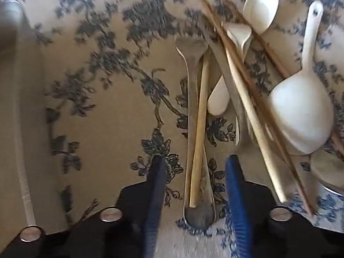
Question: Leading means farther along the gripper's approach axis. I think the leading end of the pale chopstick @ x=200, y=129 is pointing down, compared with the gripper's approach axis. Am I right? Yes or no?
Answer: No

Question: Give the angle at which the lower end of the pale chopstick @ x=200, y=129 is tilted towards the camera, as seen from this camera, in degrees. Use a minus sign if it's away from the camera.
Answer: 27

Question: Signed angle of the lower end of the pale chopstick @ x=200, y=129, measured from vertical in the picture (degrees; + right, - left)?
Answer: -5

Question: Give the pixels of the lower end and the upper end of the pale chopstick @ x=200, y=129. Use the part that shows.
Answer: x=193, y=208 and x=207, y=51

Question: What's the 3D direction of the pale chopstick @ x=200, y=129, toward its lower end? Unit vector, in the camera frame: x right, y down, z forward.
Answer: (-0.13, 0.90, -0.41)

